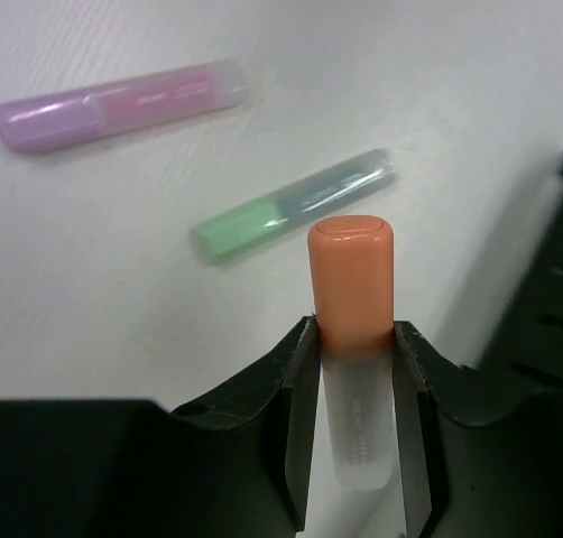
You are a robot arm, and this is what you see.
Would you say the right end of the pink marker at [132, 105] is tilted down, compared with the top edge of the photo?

no

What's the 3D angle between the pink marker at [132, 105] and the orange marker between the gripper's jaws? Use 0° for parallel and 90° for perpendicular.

83°

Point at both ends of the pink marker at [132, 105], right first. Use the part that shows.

[242, 79] and [1, 135]

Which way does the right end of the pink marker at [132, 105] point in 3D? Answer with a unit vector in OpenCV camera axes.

(0.90, -0.37, 0.22)

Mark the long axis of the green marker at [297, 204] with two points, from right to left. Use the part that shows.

[392, 162] and [200, 247]

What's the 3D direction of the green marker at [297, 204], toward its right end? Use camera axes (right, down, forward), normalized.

(0.89, -0.44, 0.15)

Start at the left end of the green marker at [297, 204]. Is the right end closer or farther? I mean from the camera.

farther

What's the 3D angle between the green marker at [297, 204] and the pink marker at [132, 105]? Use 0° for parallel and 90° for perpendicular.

6°

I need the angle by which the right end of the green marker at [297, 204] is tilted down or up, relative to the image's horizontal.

24° up

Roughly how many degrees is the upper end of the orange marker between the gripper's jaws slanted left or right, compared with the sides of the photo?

2° left

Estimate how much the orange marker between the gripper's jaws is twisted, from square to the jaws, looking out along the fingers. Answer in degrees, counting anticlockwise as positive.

1

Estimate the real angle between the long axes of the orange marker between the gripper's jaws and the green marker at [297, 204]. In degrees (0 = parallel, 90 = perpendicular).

77°

